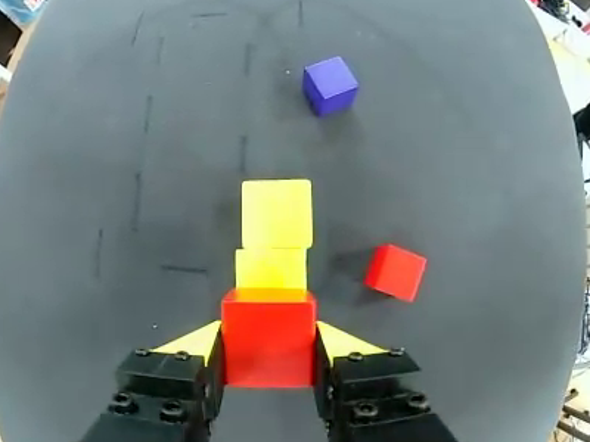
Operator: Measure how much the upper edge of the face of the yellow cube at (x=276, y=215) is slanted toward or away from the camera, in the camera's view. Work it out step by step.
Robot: Normal (right, down, forward): (0.07, -0.06, -1.00)
Result: away from the camera by 4°
